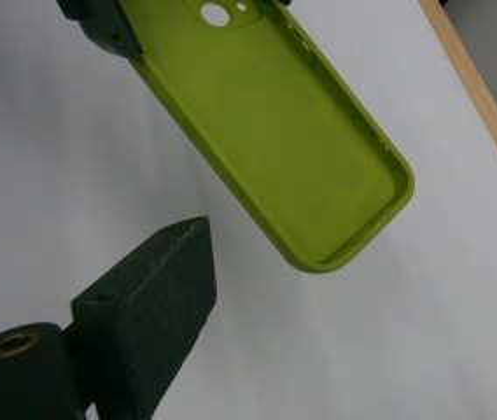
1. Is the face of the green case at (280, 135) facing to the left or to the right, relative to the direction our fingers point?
right
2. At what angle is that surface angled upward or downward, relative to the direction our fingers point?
up by 36°
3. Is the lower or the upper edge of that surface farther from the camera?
upper
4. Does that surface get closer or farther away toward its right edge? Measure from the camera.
farther away
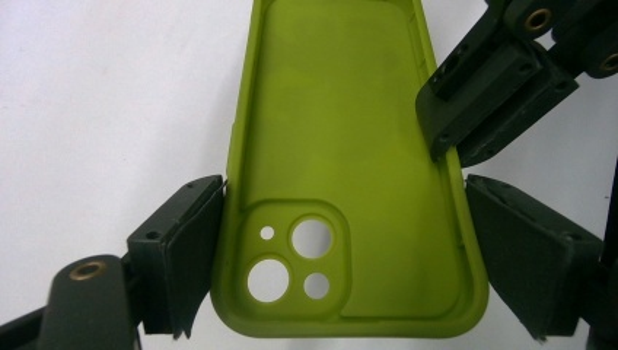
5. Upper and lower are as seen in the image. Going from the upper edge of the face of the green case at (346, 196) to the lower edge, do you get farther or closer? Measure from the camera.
closer
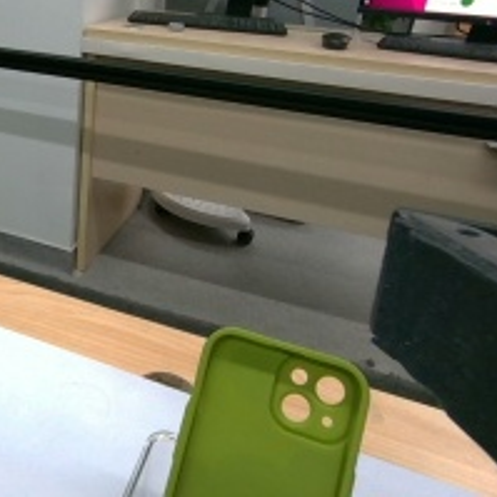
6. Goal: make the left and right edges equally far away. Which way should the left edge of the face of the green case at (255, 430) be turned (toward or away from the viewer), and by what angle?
turn it away from the viewer by 2°
